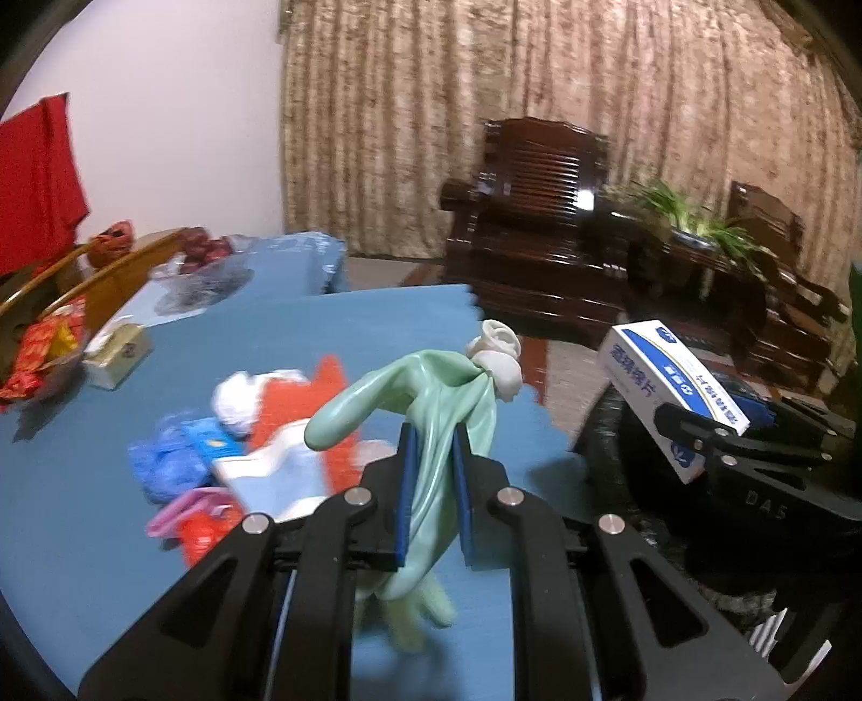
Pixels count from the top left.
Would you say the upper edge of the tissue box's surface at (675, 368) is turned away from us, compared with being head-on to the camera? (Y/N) Y
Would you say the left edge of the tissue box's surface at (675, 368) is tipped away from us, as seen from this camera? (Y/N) N
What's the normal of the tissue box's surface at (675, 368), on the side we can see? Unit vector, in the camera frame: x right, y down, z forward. [0.09, -0.74, -0.66]
